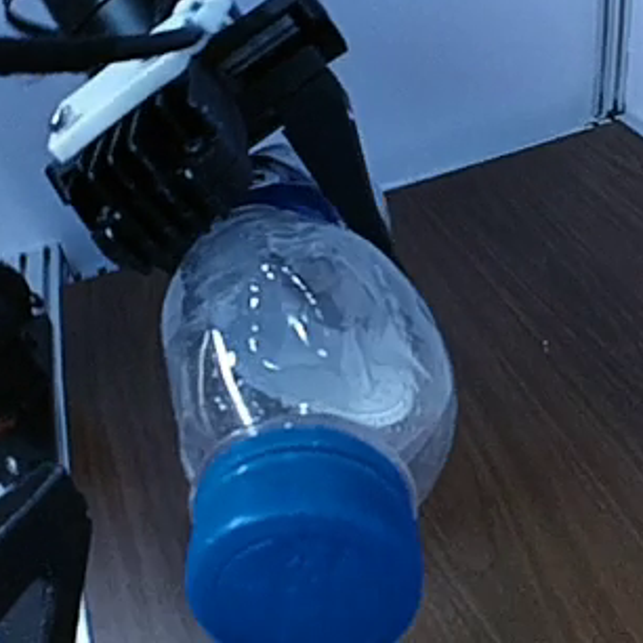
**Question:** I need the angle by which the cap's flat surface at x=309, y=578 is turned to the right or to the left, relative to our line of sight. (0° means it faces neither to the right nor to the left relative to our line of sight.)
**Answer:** 0°

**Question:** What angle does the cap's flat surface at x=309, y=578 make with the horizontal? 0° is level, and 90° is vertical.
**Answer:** 64°

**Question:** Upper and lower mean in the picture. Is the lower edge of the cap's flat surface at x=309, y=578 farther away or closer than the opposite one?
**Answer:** farther away

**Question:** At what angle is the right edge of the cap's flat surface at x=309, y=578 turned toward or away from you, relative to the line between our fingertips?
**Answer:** away by 6°

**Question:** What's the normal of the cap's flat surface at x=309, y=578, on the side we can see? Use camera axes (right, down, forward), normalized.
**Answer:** (0.01, 0.31, -0.95)

